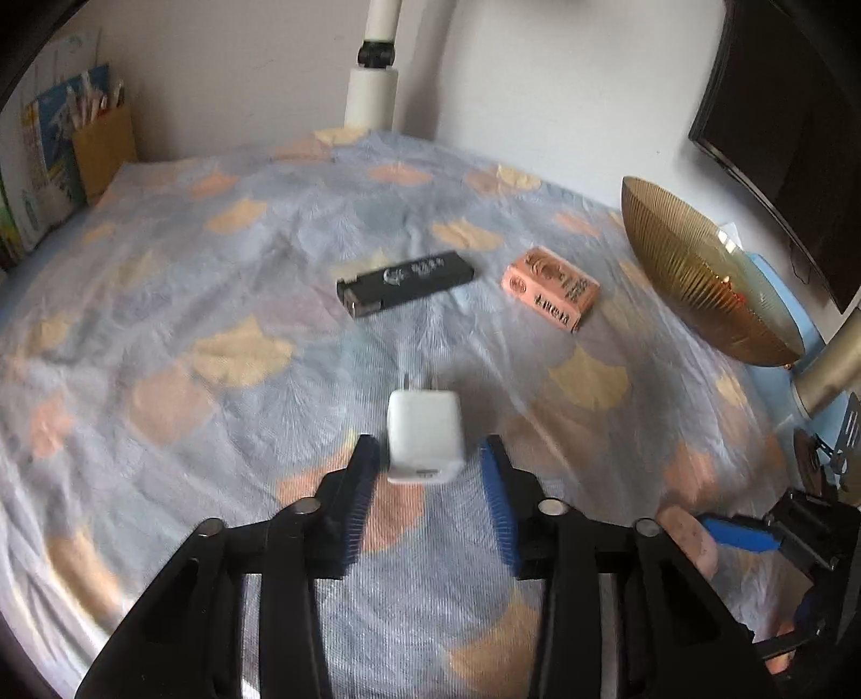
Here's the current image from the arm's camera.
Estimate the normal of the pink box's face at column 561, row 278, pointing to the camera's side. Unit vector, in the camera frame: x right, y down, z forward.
(0.13, -0.62, -0.78)

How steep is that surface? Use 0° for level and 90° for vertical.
3°.

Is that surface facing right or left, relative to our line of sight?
Right.

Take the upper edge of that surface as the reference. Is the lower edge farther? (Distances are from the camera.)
No.

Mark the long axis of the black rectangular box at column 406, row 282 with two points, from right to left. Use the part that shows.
column 474, row 263 and column 339, row 304

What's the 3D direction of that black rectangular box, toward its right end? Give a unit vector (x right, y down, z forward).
(0.82, -0.35, 0.45)

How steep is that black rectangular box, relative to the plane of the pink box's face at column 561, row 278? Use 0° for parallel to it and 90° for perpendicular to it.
1°.

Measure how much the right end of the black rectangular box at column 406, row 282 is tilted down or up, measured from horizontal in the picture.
Up by 17°.

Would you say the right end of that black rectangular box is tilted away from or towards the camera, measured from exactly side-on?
Away from the camera.

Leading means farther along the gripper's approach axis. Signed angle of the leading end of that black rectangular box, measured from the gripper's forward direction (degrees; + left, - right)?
-59

